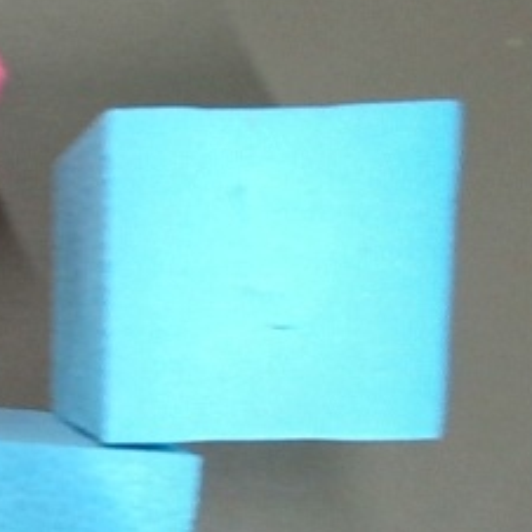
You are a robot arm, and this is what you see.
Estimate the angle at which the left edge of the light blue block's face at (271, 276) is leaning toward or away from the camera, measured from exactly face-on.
toward by 21 deg
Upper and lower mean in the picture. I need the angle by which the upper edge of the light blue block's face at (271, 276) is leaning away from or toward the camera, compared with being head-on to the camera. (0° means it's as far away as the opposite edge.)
away by 3 deg
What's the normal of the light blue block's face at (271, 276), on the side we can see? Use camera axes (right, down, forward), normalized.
[0.35, -0.06, -0.93]
